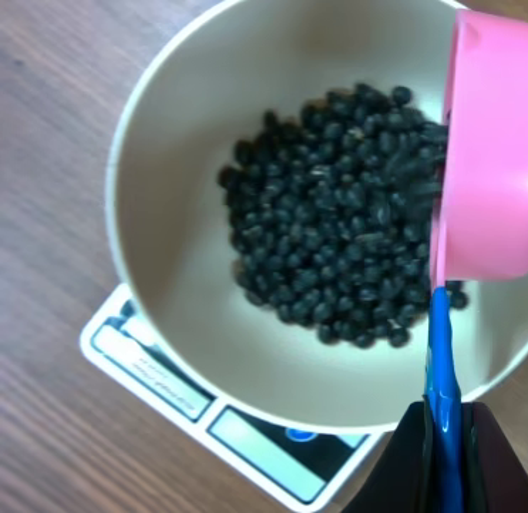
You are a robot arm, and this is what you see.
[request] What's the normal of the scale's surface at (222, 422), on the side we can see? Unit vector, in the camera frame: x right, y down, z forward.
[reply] (-0.30, 0.03, -0.95)
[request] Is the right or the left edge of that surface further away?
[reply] the left edge
